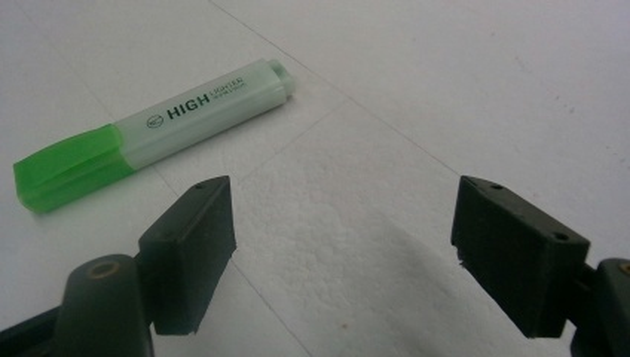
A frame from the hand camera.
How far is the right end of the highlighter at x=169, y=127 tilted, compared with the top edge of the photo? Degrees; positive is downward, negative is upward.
-24
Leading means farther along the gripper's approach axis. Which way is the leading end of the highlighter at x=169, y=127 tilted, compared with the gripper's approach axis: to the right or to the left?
Right.
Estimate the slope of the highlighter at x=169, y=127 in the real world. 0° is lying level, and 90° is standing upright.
0 degrees.
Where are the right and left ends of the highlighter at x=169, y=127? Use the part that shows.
x=289, y=73 and x=16, y=196
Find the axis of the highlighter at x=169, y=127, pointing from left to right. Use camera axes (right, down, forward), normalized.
x=0.83, y=-0.48, z=0.28
